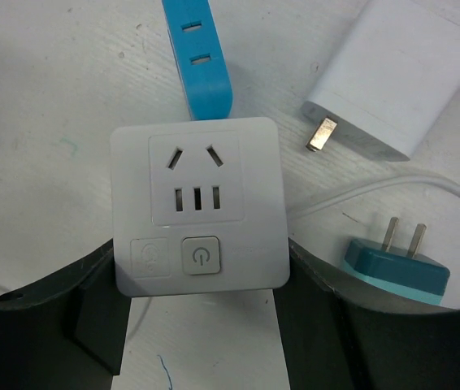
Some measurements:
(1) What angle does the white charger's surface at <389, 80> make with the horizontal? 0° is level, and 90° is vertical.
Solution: 2°
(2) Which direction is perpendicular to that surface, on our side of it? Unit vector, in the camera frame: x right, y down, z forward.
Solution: x=-0.10, y=0.05, z=-0.99
